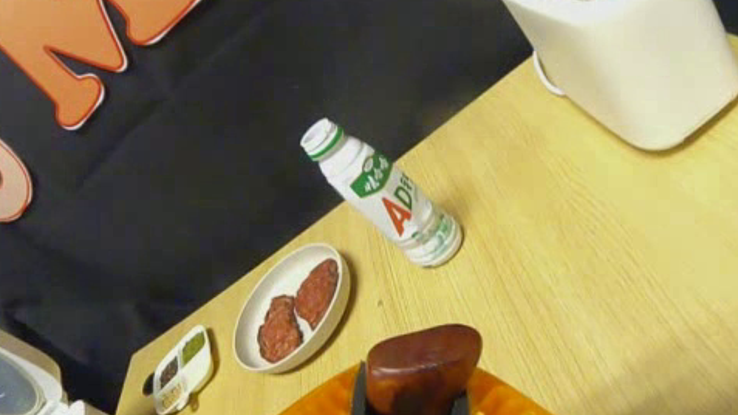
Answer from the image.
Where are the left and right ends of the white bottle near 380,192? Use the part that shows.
309,127 and 451,256
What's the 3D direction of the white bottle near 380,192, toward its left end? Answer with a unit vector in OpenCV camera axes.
[-0.66, -0.65, -0.38]
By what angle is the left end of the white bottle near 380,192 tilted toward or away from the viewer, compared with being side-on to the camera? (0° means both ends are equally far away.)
toward the viewer by 23°
